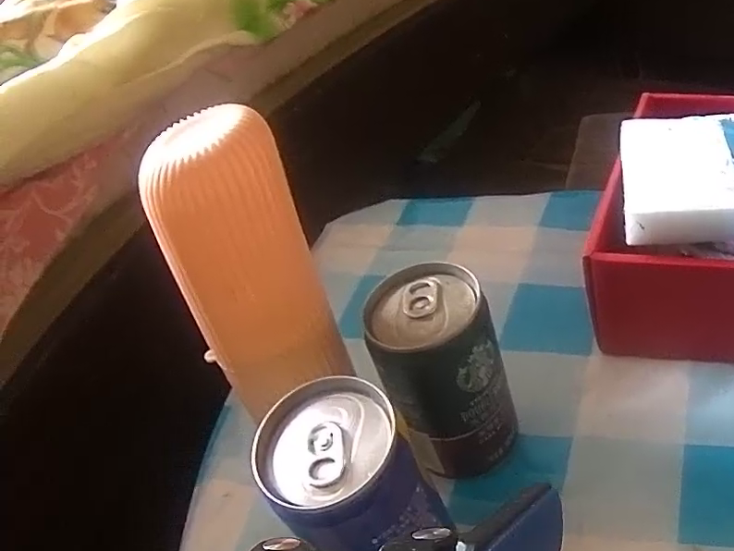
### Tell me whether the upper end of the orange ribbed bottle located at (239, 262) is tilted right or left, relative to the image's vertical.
left

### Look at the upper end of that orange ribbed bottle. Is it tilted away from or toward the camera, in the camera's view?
toward the camera

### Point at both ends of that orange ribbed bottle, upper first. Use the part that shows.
(186, 117) and (306, 401)

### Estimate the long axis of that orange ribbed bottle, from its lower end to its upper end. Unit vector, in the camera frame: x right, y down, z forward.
(-0.29, -0.79, -0.55)

